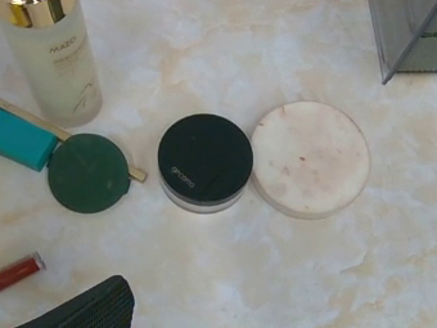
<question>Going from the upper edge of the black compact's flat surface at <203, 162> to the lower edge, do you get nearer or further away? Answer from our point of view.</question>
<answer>nearer</answer>
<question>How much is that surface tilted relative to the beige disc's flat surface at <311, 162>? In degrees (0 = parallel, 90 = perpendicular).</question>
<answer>1°</answer>
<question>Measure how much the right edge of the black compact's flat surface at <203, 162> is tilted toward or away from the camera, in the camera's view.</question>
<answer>away from the camera by 3°</answer>
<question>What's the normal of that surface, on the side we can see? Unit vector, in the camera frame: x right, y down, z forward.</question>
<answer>x=0.07, y=-0.36, z=-0.93</answer>
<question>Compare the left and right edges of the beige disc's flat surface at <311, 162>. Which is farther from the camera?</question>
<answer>the right edge</answer>
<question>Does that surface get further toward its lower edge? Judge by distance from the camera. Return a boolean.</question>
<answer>false</answer>
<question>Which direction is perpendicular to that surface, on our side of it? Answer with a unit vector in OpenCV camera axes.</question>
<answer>x=0.08, y=-0.36, z=-0.93</answer>
